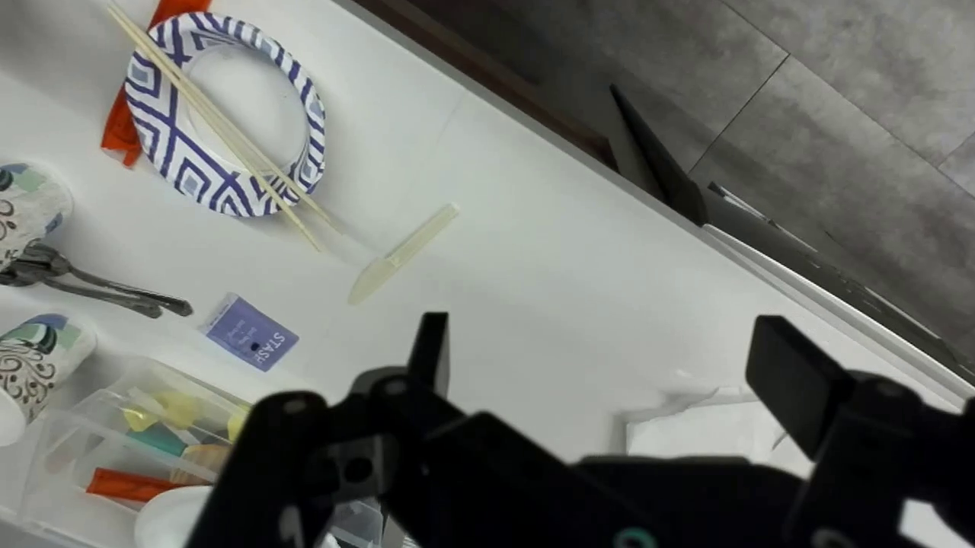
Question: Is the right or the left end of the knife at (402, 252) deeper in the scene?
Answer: left

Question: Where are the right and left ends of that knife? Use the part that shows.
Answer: (457, 205) and (346, 301)

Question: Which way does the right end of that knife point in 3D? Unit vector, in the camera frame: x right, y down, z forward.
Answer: [0.73, -0.57, -0.39]

